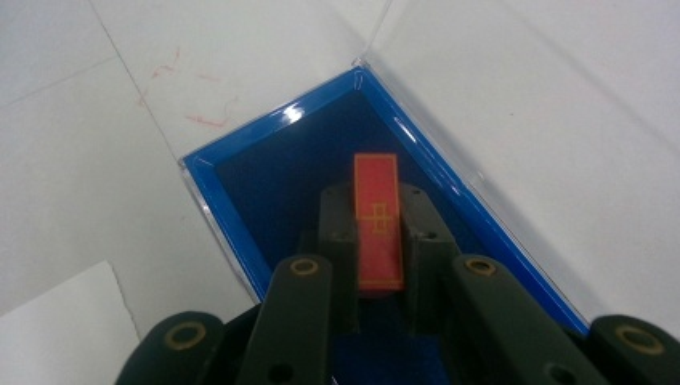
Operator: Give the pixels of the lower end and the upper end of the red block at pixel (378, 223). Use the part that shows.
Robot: (383, 295) and (373, 153)
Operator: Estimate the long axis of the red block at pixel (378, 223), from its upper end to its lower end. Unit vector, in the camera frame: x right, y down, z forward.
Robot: [0.03, 0.93, -0.37]
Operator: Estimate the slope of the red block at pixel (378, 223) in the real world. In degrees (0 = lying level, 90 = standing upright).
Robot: 1 deg
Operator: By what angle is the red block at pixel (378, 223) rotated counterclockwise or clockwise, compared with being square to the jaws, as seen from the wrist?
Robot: 2 deg counterclockwise
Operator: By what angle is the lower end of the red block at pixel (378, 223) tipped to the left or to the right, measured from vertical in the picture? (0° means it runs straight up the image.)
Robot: 4 deg to the right
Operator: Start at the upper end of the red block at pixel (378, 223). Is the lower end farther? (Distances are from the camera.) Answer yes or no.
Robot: No
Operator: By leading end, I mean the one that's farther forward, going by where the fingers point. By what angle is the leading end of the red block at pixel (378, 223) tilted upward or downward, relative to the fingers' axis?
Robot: 50 deg upward
